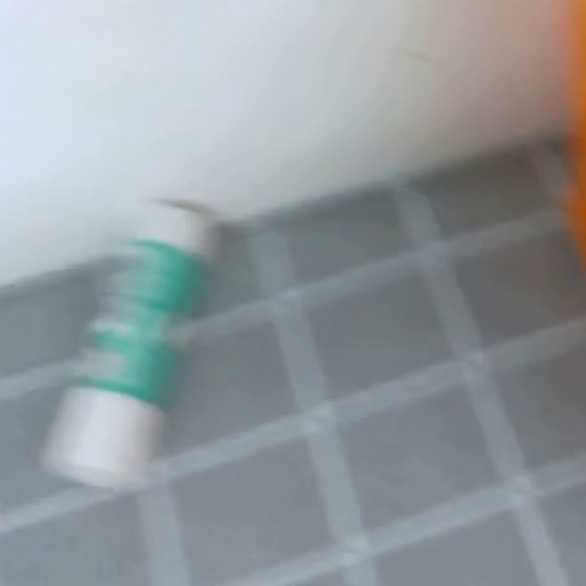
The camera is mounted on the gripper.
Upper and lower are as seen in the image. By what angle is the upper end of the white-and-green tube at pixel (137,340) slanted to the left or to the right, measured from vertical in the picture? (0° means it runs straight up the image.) 19 degrees right
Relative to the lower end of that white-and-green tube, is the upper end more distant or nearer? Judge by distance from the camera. More distant
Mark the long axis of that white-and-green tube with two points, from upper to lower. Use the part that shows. (183,206) and (88,484)
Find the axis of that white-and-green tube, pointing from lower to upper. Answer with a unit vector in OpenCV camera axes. x=0.22, y=-0.89, z=0.39
